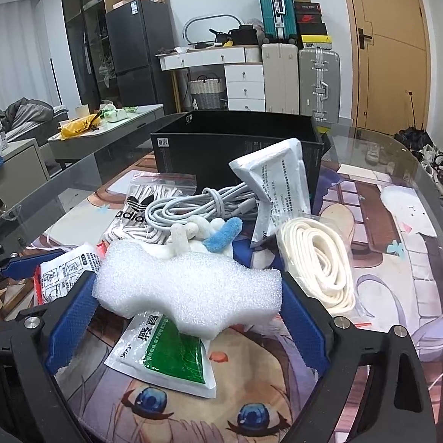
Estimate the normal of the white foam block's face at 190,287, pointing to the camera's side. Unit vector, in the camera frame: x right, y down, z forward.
[0.04, -0.62, -0.78]
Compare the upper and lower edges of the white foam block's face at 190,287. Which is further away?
upper
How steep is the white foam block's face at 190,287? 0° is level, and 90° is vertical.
14°
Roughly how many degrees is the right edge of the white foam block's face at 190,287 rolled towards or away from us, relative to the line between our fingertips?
5° towards
